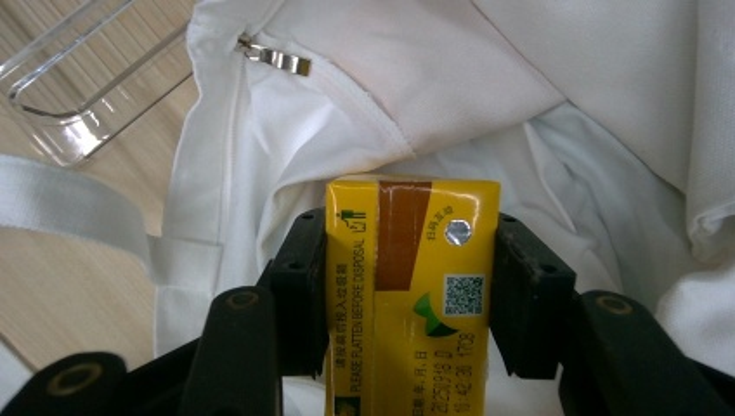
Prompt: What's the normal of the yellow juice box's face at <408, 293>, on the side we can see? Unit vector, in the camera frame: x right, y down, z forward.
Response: x=0.01, y=0.16, z=-0.99

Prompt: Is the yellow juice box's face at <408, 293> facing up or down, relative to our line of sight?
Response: down

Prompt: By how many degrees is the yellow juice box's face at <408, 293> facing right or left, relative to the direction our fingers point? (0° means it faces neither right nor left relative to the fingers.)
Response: 0°

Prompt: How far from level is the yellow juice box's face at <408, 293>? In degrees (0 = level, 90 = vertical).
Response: 9°

